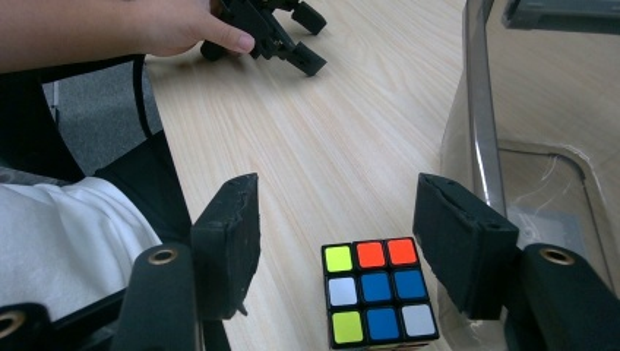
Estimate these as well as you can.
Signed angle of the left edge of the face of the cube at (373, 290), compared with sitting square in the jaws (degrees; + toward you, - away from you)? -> -5
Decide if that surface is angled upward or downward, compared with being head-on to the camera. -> up
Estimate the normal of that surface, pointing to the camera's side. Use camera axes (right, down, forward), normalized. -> (-0.08, -0.55, -0.83)
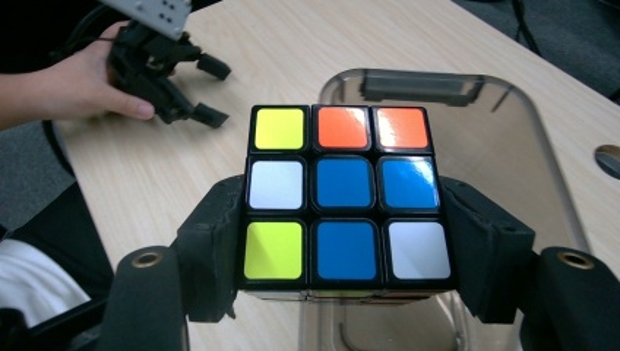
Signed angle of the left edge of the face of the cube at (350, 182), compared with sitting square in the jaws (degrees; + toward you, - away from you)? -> 0
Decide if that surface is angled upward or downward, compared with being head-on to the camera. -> up
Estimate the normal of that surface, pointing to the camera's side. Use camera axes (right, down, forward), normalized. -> (0.02, -0.42, -0.91)
